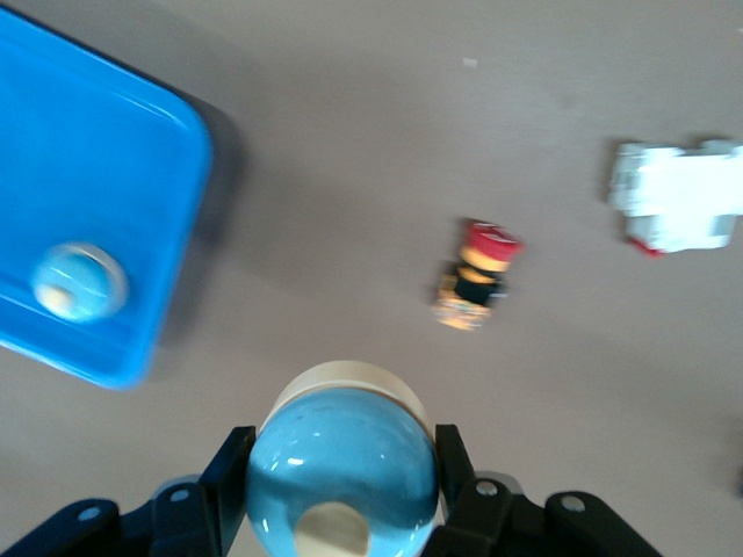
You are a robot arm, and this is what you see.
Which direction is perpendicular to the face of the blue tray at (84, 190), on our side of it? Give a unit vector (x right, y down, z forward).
x=-0.11, y=0.38, z=-0.92
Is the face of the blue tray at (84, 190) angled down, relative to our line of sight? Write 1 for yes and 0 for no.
1
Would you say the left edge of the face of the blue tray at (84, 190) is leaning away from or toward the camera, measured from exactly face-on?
away
